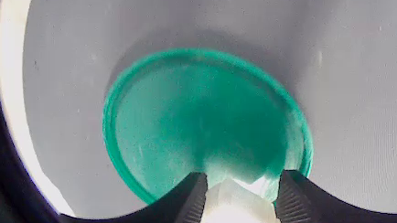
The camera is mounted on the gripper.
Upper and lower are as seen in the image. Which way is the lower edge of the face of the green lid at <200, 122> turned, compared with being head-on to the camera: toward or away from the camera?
away
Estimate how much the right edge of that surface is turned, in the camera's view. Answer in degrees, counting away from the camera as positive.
-10
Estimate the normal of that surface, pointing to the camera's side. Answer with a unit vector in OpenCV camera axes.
[-0.18, 0.30, -0.94]
